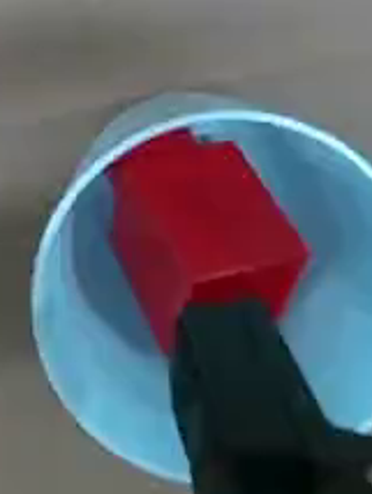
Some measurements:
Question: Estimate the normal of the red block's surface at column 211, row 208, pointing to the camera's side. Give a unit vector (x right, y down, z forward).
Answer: [0.10, -0.66, -0.75]

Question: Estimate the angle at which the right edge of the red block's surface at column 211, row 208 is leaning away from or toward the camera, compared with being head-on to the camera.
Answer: 9° away from the camera

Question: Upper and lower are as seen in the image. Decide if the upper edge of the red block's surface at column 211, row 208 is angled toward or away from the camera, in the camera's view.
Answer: away from the camera

